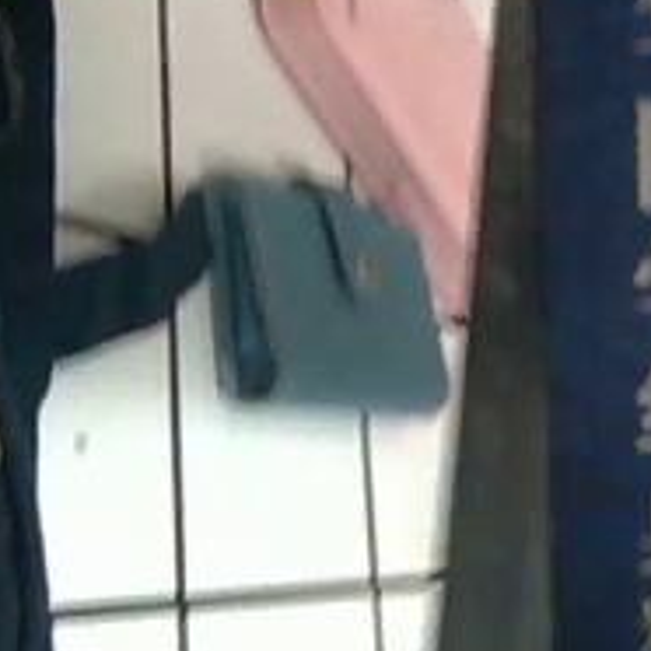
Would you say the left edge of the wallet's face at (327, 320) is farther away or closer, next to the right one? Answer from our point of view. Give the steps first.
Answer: Normal (right, down, forward): (0.79, -0.22, -0.57)
Result: closer
